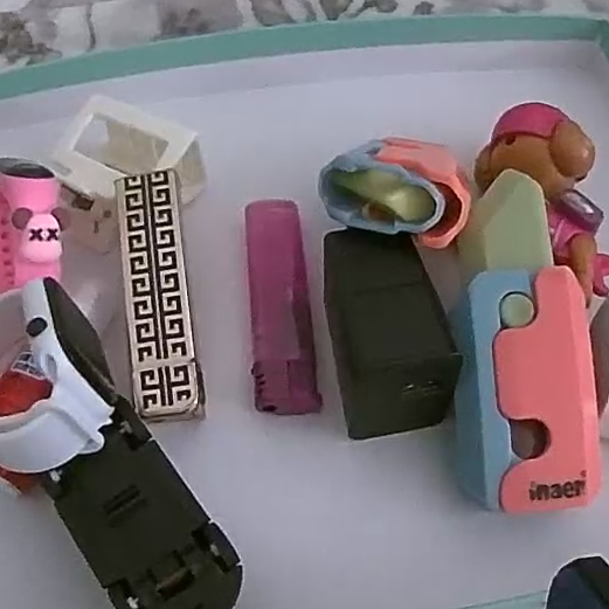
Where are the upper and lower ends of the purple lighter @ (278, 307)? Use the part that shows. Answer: (274, 199) and (283, 416)
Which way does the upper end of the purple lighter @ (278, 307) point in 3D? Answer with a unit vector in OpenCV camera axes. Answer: (-0.05, -0.84, 0.54)
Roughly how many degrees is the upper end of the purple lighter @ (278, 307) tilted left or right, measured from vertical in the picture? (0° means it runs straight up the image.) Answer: left by 2°
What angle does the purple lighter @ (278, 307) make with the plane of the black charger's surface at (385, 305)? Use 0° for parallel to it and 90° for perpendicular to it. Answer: 4°
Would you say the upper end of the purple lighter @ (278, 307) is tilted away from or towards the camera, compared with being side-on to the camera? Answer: away from the camera
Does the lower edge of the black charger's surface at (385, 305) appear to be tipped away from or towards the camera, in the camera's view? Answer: towards the camera
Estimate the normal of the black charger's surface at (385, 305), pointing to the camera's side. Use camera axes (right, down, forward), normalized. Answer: (-0.03, -0.59, -0.81)
